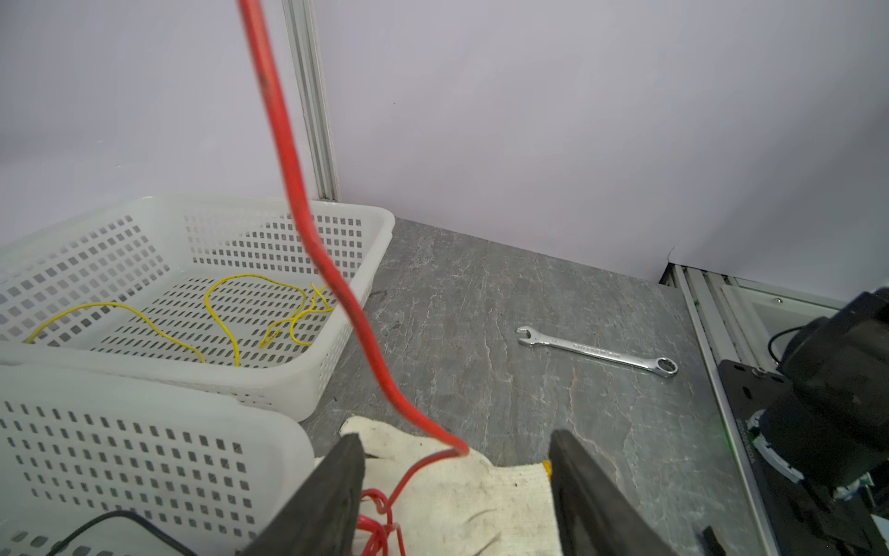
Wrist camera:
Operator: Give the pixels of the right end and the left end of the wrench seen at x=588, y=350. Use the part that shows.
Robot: x=677, y=372 and x=516, y=333
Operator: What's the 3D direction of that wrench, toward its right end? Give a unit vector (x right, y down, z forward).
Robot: [0.96, 0.19, -0.21]
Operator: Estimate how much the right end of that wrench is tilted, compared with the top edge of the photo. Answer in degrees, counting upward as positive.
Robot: -13
